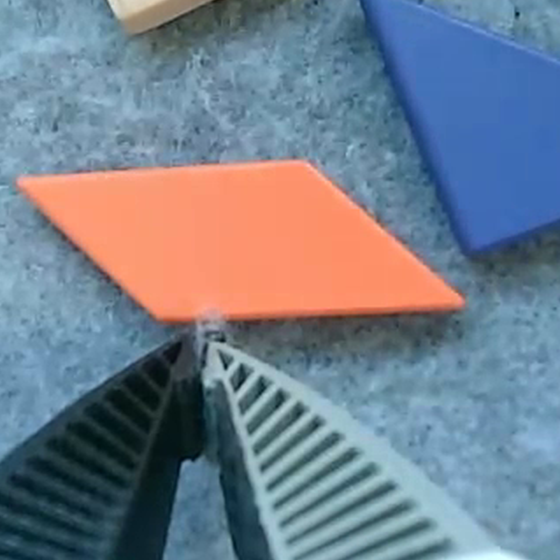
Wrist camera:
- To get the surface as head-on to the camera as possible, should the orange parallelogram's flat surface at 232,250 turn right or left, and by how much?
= Turn it right by 7°.
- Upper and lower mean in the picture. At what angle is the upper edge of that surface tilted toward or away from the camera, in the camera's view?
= Away by 3°.
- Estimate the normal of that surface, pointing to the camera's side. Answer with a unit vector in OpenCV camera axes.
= [-0.07, -0.02, -1.00]
